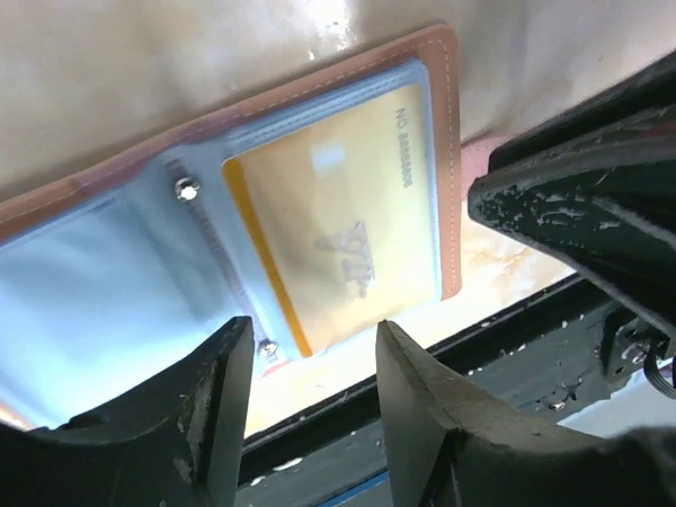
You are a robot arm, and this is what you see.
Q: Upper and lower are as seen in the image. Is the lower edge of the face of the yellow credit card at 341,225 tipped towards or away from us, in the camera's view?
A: Away from us
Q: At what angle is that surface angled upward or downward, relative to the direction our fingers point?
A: Upward by 8°
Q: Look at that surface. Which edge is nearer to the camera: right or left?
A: The left edge
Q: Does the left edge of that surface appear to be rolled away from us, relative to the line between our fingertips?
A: No
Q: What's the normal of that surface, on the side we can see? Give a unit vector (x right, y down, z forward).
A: x=0.38, y=0.60, z=-0.70
